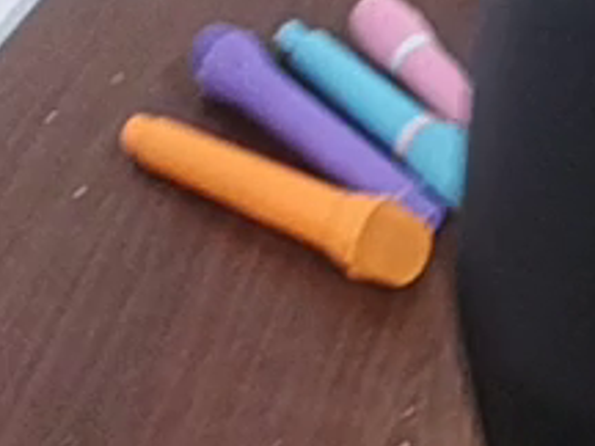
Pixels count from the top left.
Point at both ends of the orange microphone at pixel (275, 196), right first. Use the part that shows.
(427, 261) and (123, 128)
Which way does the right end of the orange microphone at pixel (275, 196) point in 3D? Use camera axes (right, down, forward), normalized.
[0.77, 0.33, -0.54]
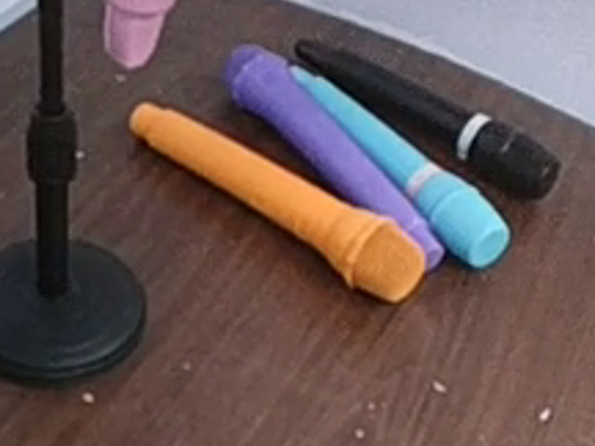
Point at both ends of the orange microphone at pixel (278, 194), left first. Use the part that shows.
(132, 112) and (418, 284)
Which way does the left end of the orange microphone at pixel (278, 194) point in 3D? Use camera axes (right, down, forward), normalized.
[-0.74, -0.47, 0.49]
